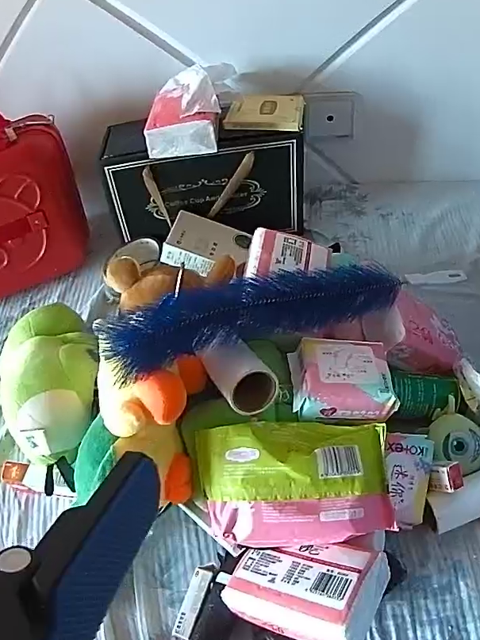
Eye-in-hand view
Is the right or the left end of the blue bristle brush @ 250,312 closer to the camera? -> left
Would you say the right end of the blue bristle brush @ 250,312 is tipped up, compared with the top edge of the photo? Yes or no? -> yes
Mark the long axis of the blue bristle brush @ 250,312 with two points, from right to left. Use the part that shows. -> 401,280 and 99,346
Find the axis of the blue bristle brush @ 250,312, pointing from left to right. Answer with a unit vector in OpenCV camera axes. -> [0.87, -0.19, 0.46]
